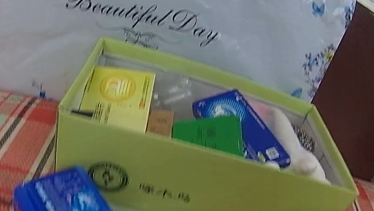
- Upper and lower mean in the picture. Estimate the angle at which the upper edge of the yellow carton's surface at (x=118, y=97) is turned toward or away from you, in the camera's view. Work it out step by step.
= Normal (right, down, forward): (0.15, -0.51, -0.84)
Result: 32 deg away
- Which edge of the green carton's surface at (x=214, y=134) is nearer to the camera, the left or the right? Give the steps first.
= Normal (right, down, forward): (-0.28, -0.68, -0.67)
Result: Right
